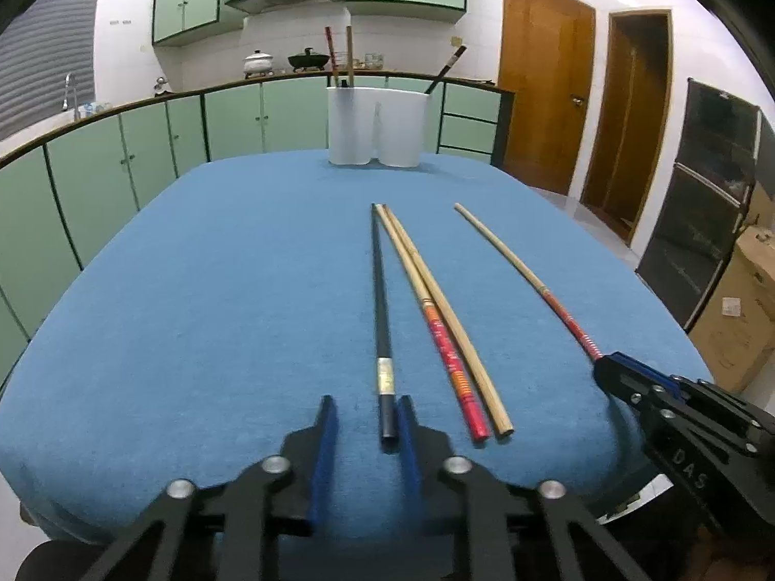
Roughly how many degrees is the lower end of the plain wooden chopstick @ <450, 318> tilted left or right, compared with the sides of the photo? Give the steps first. Ends: lower <507, 434>; upper <384, 205>
Result: Right by 28 degrees
